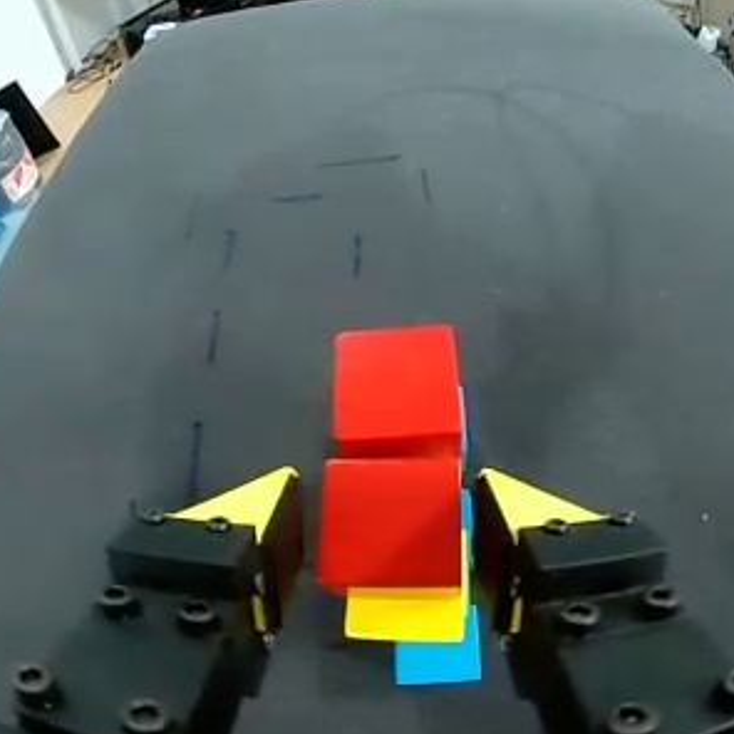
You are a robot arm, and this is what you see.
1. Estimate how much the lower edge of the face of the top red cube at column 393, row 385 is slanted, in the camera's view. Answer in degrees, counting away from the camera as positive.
-28
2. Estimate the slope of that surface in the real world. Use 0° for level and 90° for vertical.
1 degree
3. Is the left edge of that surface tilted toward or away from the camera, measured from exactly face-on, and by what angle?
5 degrees away
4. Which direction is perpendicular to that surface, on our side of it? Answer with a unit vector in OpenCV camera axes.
[-0.12, -0.50, -0.85]
